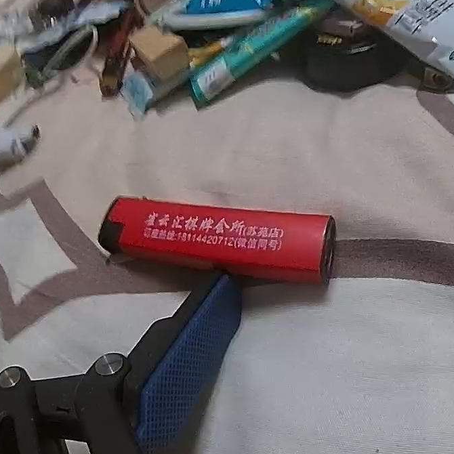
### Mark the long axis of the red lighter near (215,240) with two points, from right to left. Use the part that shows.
(334,253) and (100,220)

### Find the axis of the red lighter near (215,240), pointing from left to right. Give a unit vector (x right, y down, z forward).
(0.87, 0.09, -0.49)

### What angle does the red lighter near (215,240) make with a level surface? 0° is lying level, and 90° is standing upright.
2 degrees

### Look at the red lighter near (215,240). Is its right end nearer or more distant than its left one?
nearer

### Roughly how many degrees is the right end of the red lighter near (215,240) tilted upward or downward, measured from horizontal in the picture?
8 degrees down

